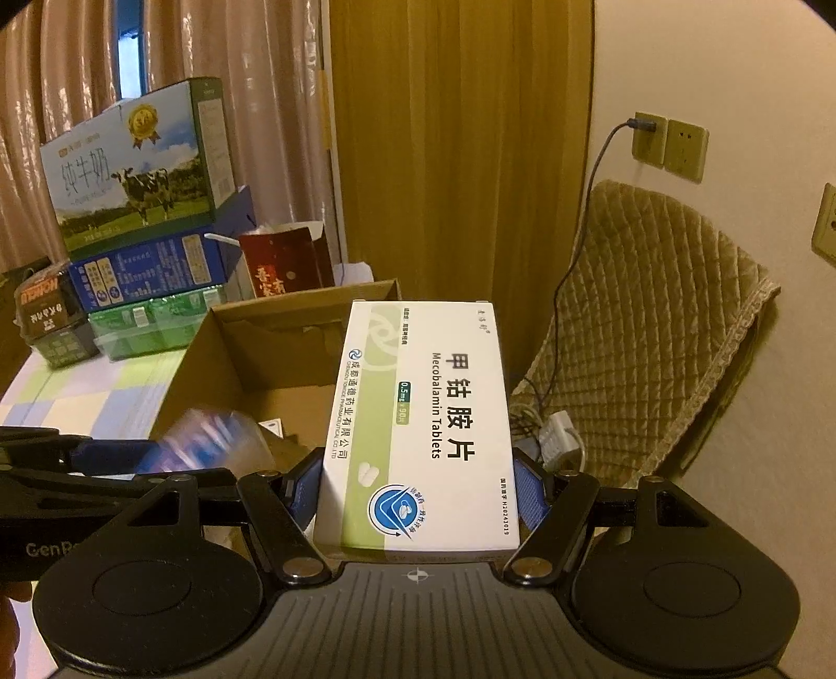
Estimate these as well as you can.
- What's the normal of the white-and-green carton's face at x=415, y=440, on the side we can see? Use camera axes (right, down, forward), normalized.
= [-0.01, -0.68, -0.74]
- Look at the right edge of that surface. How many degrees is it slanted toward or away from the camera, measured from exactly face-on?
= toward by 1 deg
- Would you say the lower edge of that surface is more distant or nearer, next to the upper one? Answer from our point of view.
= nearer
